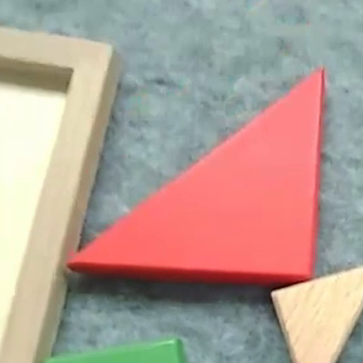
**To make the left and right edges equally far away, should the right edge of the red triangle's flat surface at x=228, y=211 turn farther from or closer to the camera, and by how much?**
turn it 9 degrees farther from the camera

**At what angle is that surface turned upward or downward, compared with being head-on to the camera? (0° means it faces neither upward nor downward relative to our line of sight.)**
23 degrees up

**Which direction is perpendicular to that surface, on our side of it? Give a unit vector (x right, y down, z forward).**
x=-0.21, y=-0.44, z=-0.87

